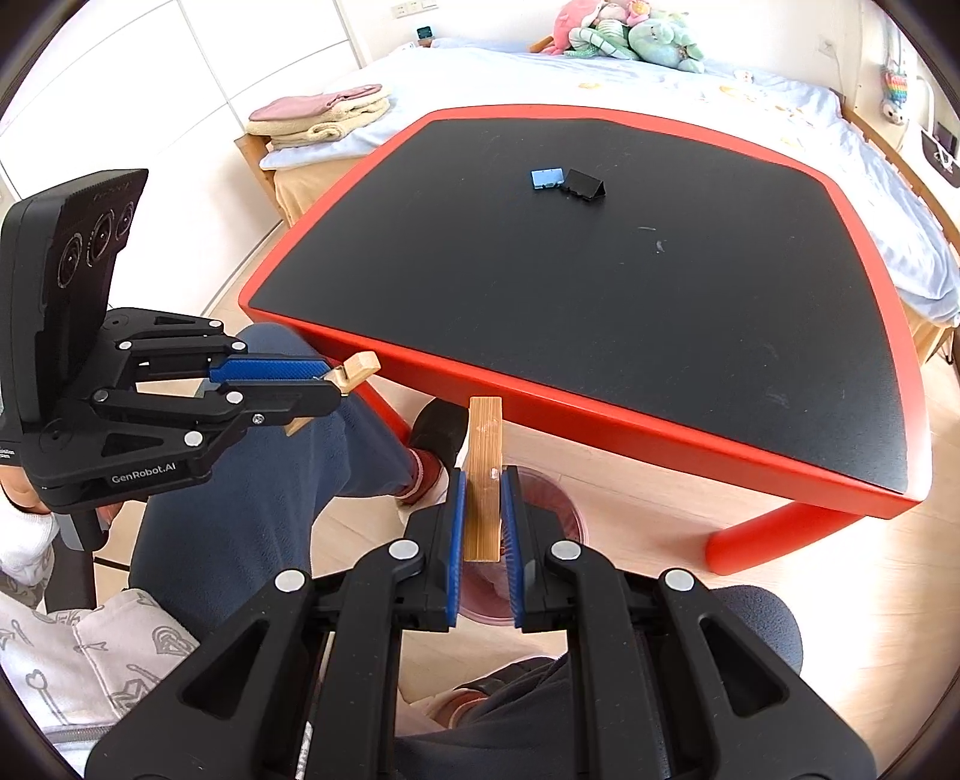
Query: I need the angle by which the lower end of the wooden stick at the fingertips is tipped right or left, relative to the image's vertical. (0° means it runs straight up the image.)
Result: 2° left
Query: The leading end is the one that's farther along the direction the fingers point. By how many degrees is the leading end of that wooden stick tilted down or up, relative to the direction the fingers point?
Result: 47° up
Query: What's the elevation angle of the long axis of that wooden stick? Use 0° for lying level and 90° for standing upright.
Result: 0°
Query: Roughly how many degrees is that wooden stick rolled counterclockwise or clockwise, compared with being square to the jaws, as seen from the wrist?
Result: 3° clockwise
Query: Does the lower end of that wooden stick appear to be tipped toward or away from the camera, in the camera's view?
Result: toward the camera
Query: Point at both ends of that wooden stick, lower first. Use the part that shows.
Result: 480,561 and 486,396
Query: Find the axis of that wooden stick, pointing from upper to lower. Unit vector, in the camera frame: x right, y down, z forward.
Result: (-0.04, 0.88, -0.48)
